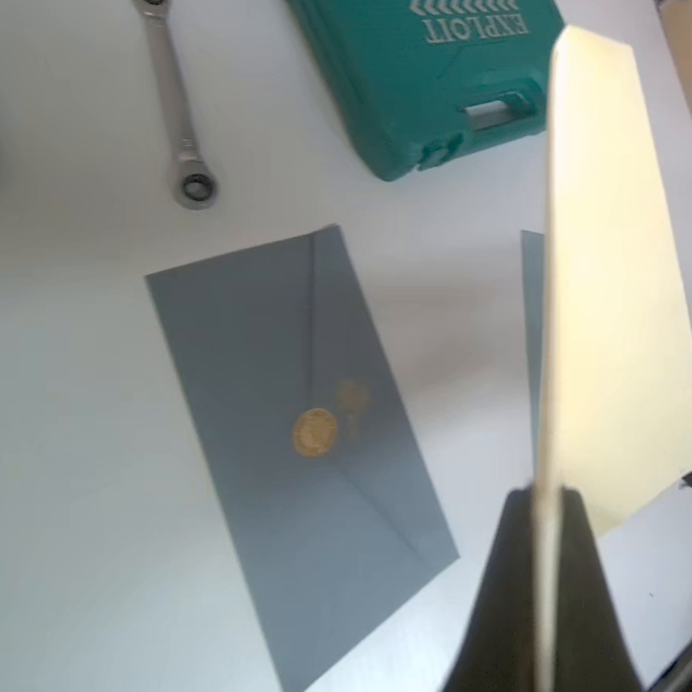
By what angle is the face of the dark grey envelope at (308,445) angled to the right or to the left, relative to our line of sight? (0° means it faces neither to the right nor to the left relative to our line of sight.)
To the right by 16 degrees.
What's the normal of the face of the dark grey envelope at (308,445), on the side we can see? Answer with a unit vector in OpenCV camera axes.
x=0.33, y=-0.15, z=-0.93
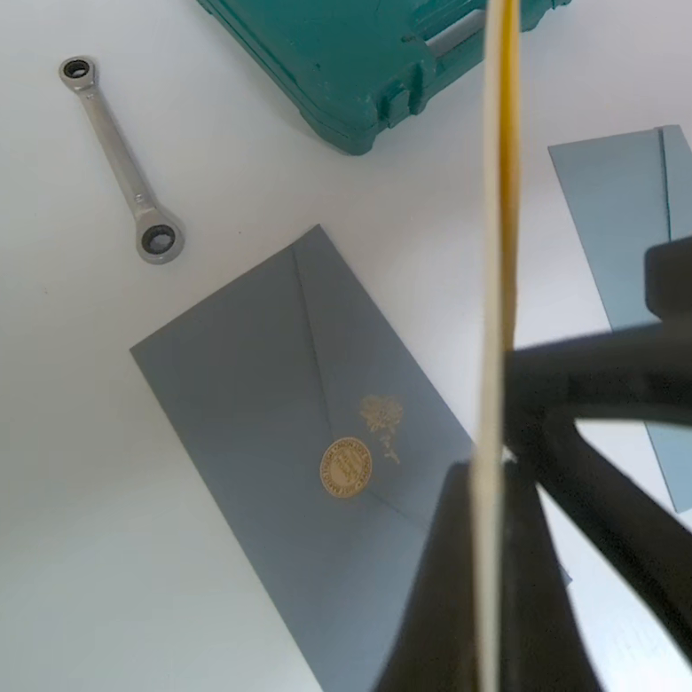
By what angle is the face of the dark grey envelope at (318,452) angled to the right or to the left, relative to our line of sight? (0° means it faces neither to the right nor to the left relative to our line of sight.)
To the left by 2 degrees.
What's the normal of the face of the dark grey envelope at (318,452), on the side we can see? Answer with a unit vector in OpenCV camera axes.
x=0.00, y=-0.24, z=-0.97
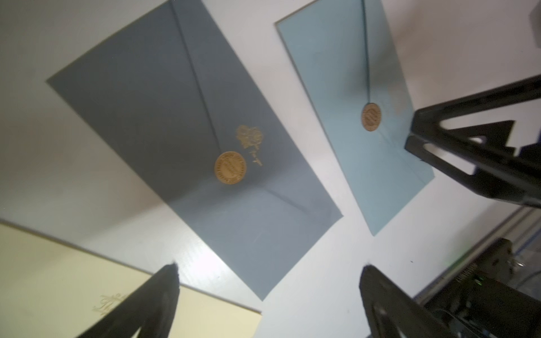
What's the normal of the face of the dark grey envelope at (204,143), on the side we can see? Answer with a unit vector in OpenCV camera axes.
x=0.31, y=0.12, z=-0.94
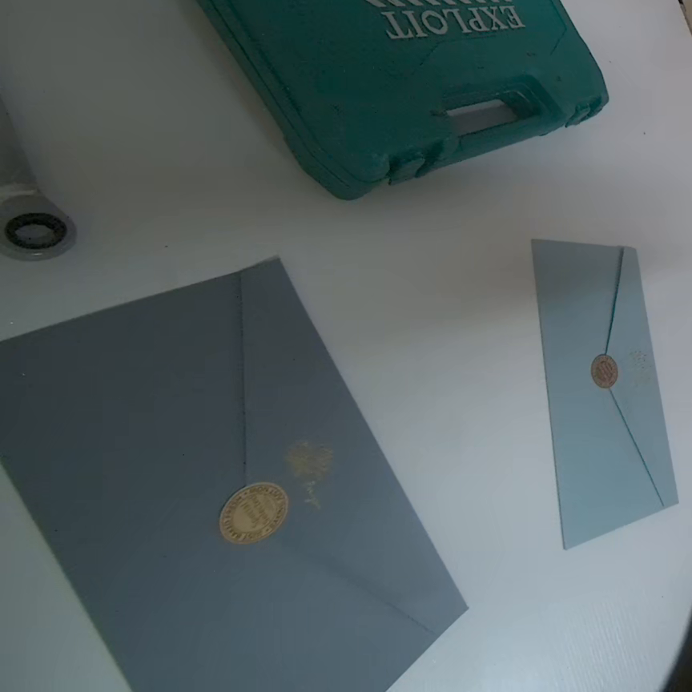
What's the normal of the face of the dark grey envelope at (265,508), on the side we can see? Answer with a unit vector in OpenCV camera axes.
x=0.29, y=-0.23, z=-0.93
